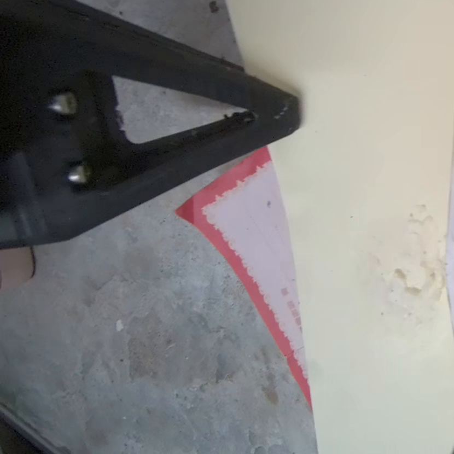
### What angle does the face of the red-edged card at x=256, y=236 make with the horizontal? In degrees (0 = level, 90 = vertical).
8 deg

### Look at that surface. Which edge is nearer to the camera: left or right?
The right edge

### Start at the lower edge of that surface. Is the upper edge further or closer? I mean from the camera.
Closer

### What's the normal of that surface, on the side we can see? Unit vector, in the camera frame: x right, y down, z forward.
[-0.74, 0.35, -0.58]

